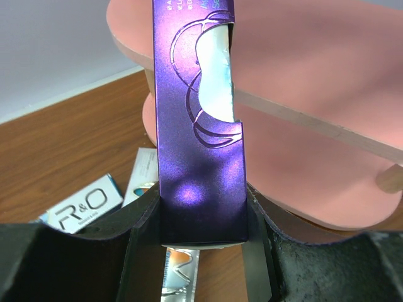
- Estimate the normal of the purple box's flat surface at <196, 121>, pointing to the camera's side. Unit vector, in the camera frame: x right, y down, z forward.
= [-0.05, -0.14, -0.99]
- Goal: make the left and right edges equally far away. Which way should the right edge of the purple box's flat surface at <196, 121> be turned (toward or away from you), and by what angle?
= Turn it away from me by 4 degrees
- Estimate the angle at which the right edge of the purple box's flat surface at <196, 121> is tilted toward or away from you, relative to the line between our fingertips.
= Toward by 2 degrees
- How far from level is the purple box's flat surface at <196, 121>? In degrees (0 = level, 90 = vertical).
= 23 degrees
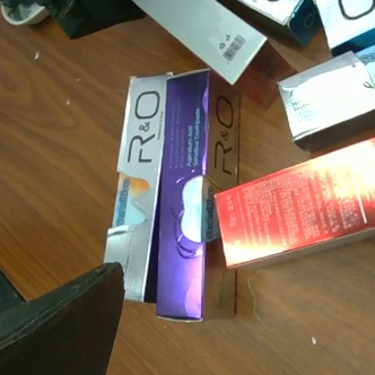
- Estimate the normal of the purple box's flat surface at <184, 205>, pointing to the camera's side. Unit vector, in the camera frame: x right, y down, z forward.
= [-0.59, -0.20, -0.78]
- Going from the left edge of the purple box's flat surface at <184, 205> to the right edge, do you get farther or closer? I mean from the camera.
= Closer
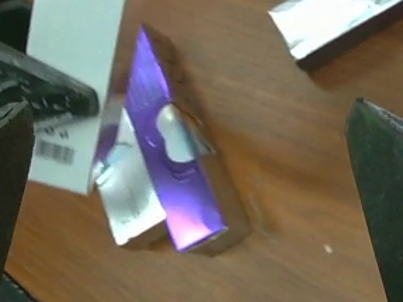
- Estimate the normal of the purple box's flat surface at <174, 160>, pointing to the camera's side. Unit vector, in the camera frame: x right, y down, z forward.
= [-0.46, -0.18, -0.87]
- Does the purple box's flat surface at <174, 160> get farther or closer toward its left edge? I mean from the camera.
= Farther
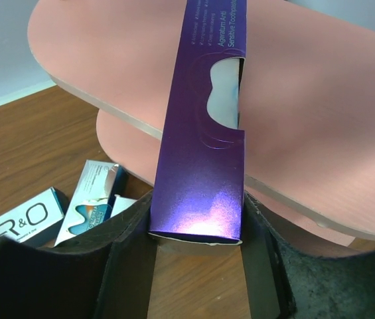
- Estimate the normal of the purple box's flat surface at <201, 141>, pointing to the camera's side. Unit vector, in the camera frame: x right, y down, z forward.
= [-0.03, -0.40, -0.92]
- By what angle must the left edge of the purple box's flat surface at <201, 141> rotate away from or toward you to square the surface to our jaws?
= Turn it away from me by 1 degree
